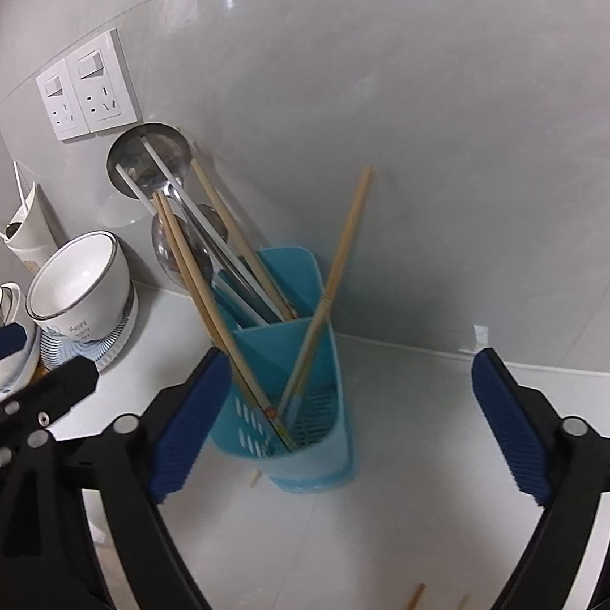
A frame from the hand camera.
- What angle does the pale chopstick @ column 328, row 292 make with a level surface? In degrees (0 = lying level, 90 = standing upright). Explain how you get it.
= Ends: lower column 285, row 416; upper column 372, row 167
Axis, upper to lower (right, down, forward): [-0.31, 0.92, 0.24]
Up: [-0.19, -0.62, -0.76]
Result: 44 degrees
